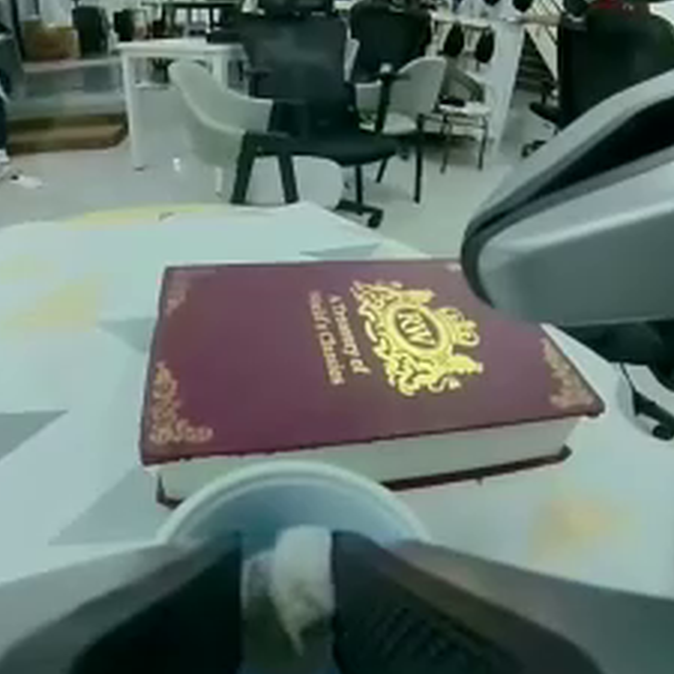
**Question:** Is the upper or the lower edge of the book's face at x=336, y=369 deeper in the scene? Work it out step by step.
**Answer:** Normal (right, down, forward): x=0.13, y=-0.78, z=-0.62
Result: upper

